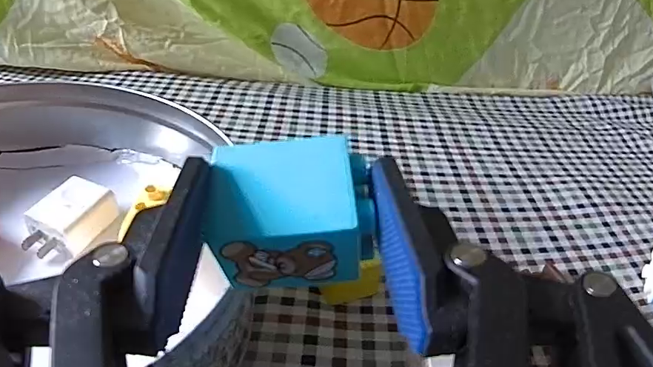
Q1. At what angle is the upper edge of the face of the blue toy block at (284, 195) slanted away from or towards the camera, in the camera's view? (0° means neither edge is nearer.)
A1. 31 degrees away

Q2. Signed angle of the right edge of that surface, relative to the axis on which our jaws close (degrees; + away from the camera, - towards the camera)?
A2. -8

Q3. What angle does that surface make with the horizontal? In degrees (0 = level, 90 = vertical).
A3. 26 degrees

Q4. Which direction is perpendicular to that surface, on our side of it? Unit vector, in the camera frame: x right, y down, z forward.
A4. [-0.06, -0.52, -0.85]

